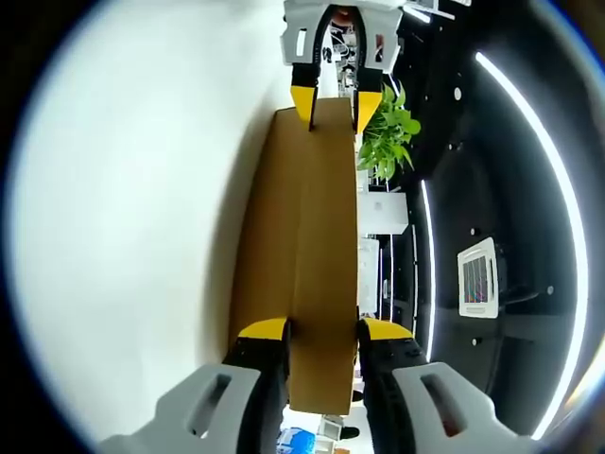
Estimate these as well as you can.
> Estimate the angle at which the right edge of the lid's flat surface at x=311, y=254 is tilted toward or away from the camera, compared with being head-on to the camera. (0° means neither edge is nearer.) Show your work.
Normal (right, down, forward): (-0.29, -0.39, -0.87)
Result: toward the camera by 15 deg
